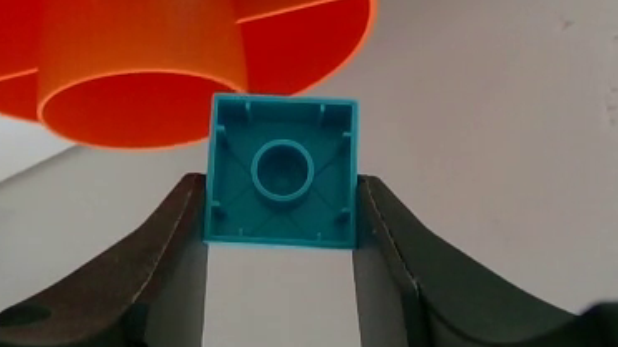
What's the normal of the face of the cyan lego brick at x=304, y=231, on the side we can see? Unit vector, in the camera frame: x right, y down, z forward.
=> x=-0.01, y=-0.28, z=-0.96
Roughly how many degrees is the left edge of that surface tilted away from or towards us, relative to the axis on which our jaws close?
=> 2° away.
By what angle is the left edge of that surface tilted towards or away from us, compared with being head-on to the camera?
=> 1° away.
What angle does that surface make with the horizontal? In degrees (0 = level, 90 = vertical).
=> 90°.
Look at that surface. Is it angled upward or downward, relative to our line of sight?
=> Up.
